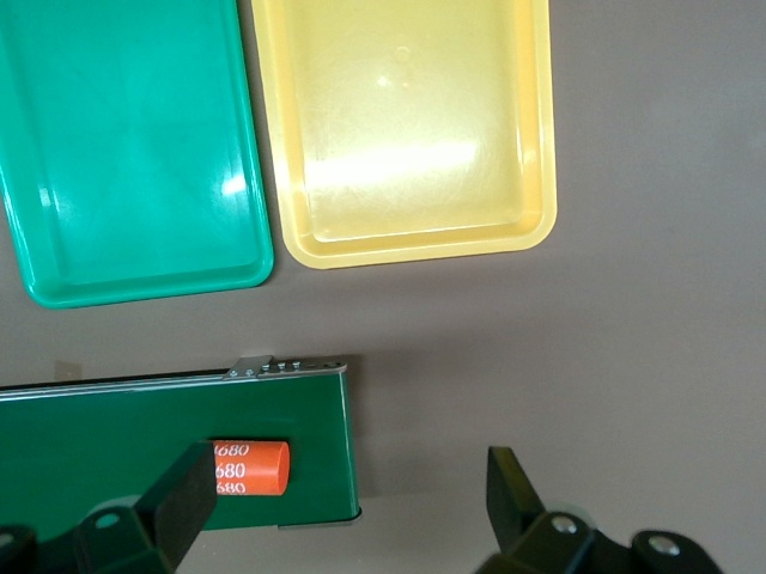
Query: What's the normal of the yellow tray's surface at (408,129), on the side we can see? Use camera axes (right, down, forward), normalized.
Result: x=-0.01, y=0.17, z=-0.99
